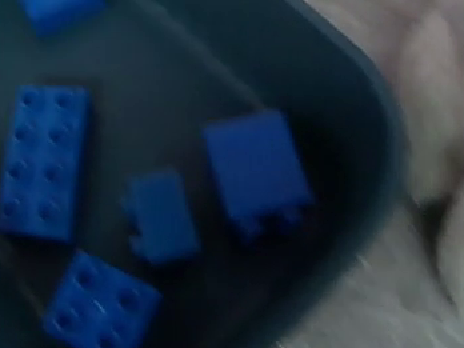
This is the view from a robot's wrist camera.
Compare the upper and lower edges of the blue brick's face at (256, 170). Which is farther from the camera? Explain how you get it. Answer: Normal (right, down, forward): [0.01, -0.34, -0.94]
Result: Upper.
